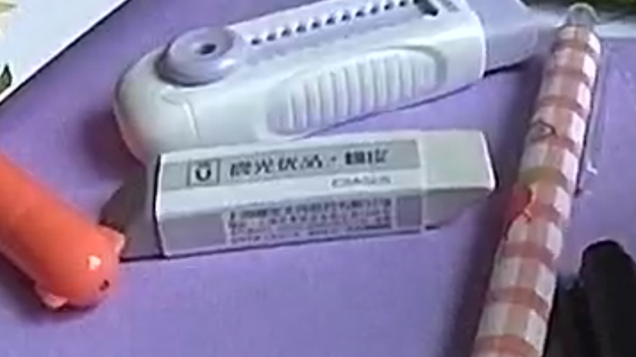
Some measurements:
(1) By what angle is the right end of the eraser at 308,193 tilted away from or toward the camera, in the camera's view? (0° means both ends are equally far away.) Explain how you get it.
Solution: Ends: right 494,176; left 123,216
Axis, left to right (right, down, forward): (1.00, -0.10, 0.01)
Result: 0 degrees.
